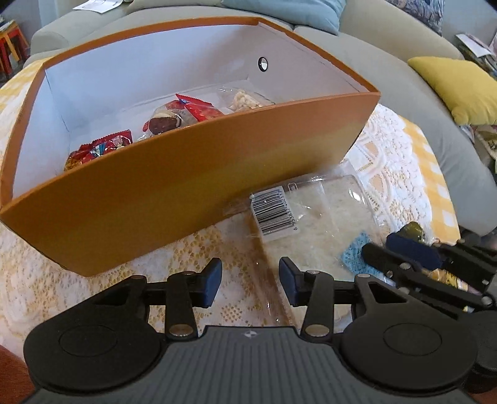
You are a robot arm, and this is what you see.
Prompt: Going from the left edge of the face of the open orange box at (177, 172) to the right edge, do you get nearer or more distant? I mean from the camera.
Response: More distant.

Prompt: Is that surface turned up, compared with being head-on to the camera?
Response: No.

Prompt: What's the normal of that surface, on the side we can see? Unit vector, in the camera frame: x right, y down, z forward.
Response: (0.50, 0.76, -0.40)

